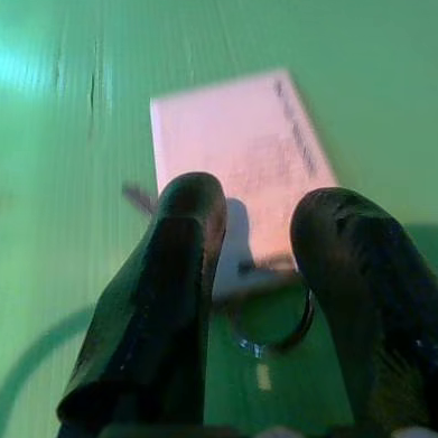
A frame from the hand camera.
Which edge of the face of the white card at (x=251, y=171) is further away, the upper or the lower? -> the upper edge
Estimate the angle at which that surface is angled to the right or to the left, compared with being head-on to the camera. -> 8° to the left
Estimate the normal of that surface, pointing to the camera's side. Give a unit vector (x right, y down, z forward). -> x=-0.16, y=-0.52, z=-0.84
